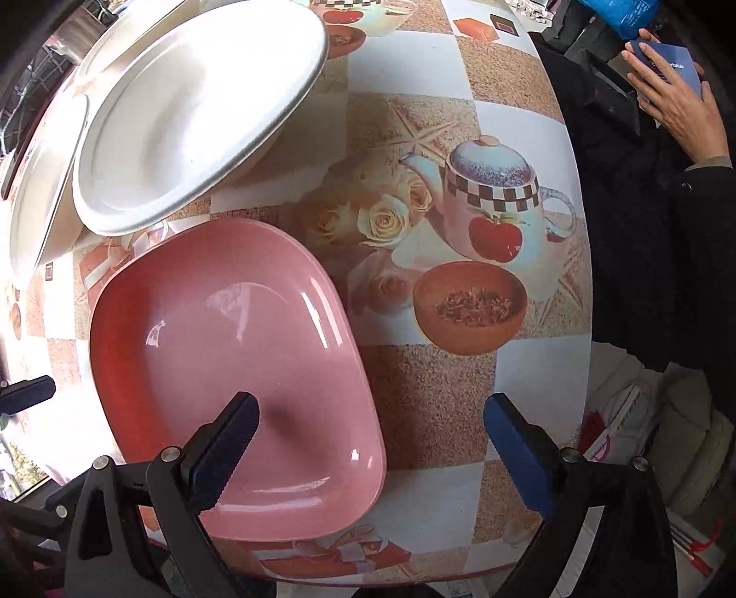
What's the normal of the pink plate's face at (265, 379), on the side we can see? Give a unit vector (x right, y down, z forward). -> x=0.01, y=0.00, z=-1.00
